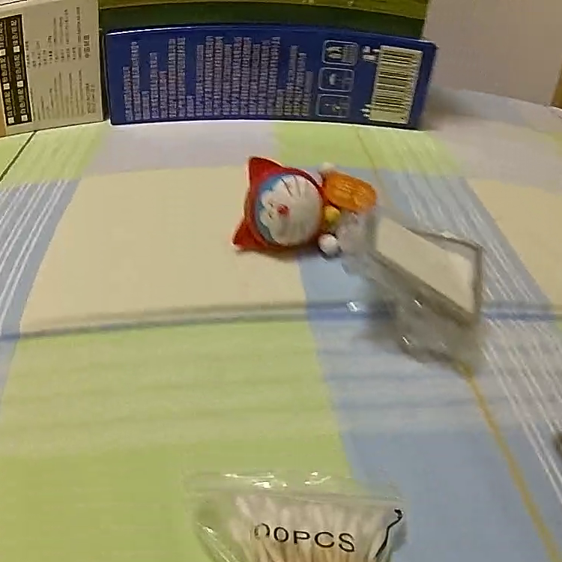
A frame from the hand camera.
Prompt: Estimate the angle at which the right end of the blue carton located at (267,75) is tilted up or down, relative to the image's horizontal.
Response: Down by 1 deg.

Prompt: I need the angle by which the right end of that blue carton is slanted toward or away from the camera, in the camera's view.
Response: Away from the camera by 5 deg.

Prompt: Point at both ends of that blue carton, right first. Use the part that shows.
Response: (430,88) and (103,84)

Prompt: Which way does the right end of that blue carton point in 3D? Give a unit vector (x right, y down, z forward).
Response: (0.99, -0.01, 0.11)

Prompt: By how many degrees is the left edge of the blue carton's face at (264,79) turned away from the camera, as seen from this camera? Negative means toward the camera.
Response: -4

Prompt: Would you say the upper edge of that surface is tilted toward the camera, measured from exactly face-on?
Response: Yes.

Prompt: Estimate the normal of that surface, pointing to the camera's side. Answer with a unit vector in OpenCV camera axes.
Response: (0.10, 0.57, -0.81)

